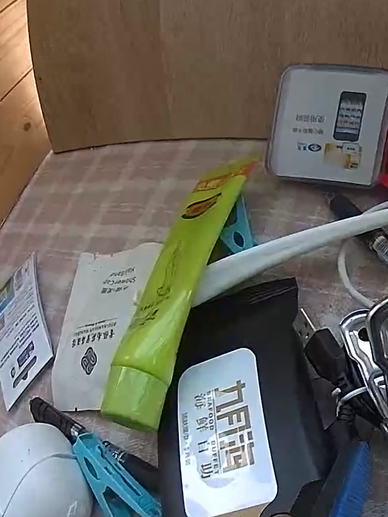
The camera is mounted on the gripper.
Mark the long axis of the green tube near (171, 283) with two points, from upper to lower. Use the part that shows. (238, 149) and (129, 427)
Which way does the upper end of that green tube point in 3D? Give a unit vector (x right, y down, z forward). (0.31, -0.73, 0.61)
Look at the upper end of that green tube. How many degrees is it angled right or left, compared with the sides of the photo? right by 22°
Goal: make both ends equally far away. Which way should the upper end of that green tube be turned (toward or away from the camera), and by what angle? turn it toward the camera by 38°
